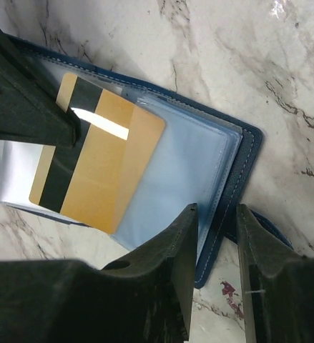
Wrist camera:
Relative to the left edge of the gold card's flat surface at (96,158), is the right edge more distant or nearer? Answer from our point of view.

nearer

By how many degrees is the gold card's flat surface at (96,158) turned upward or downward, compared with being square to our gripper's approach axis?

upward by 29 degrees

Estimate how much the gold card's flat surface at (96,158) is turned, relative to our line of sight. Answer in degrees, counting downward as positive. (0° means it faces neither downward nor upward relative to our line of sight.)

19

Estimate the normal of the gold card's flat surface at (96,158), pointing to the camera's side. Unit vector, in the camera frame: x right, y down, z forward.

[-0.18, 0.34, -0.92]

